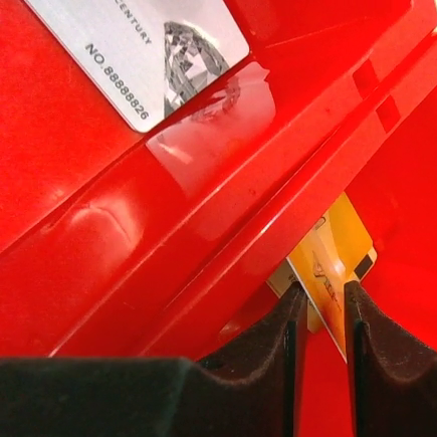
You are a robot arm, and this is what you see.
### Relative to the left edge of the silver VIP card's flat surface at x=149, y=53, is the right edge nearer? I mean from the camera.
no

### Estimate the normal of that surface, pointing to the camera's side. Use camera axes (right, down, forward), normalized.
(0.48, 0.20, -0.85)

